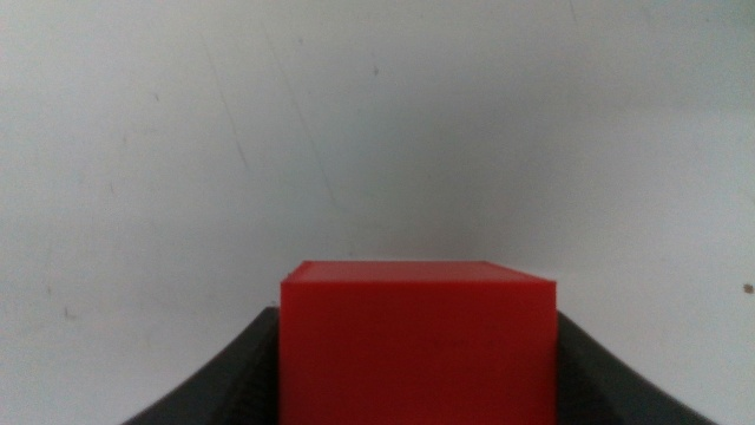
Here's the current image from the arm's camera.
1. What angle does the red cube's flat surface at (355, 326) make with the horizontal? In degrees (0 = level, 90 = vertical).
6°
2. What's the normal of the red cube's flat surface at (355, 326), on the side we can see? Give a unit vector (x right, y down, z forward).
[0.04, -0.13, -0.99]
